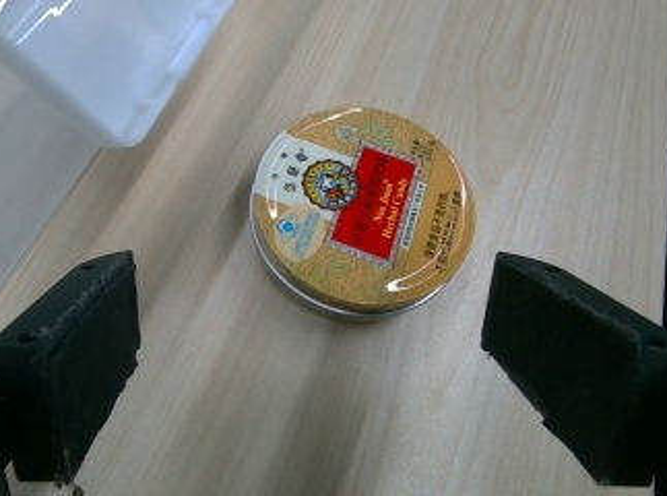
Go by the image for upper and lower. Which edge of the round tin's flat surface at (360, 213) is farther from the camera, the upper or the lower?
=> upper
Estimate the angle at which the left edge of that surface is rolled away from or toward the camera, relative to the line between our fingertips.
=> 3 degrees toward
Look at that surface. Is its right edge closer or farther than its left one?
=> farther
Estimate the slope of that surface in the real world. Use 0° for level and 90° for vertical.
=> 0 degrees
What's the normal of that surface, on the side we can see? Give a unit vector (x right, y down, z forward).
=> x=0.18, y=-0.38, z=-0.91
